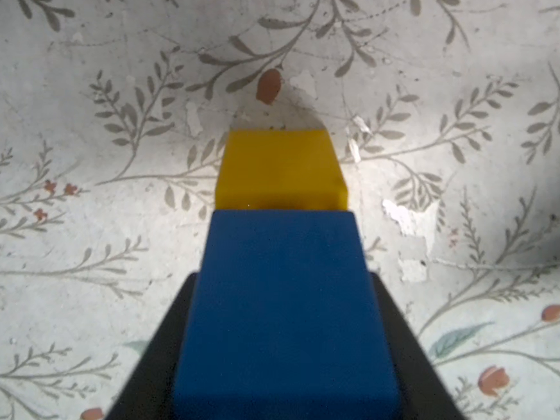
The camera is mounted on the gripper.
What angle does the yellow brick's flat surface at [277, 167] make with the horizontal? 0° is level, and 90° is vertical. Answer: 87 degrees
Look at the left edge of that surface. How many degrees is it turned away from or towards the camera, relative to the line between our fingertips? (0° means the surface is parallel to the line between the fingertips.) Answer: away from the camera by 2 degrees
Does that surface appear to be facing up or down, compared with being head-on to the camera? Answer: up
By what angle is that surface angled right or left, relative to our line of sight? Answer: left by 4 degrees
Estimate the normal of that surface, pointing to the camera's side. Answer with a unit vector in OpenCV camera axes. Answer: [-0.03, -0.84, -0.55]
